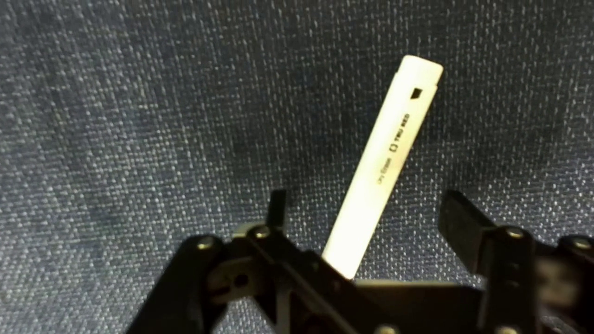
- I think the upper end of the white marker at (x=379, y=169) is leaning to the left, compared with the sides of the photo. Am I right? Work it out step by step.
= Ends: upper (x=424, y=59); lower (x=336, y=273)
Result: nope
